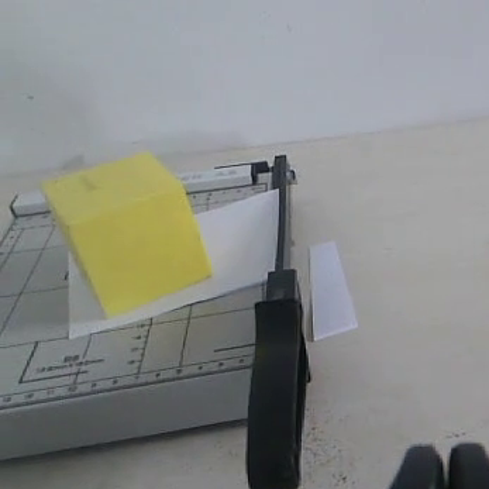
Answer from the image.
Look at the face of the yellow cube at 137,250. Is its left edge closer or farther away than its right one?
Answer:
closer
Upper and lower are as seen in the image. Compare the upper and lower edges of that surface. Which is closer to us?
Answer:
upper
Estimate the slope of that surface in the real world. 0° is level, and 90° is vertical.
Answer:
90°
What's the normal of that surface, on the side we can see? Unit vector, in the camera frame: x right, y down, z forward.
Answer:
[0.40, 0.39, -0.83]
